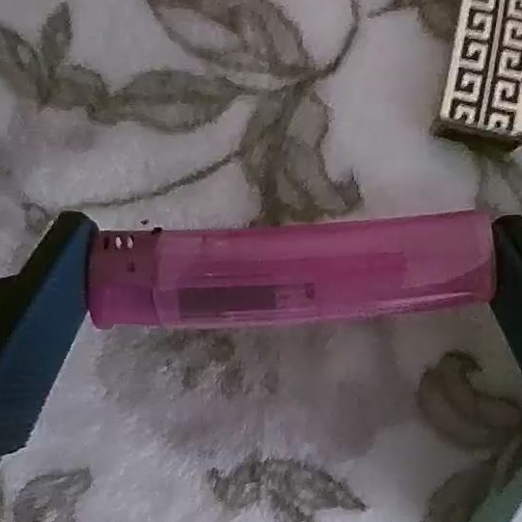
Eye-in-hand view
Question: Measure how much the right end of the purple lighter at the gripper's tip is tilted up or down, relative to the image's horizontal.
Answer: up by 3°

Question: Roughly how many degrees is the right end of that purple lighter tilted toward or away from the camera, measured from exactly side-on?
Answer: 0°

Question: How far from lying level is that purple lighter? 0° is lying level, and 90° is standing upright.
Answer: 8°

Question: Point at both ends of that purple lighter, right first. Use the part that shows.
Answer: (496, 257) and (87, 276)

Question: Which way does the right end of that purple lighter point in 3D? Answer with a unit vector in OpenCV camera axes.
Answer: x=1.00, y=-0.04, z=-0.05

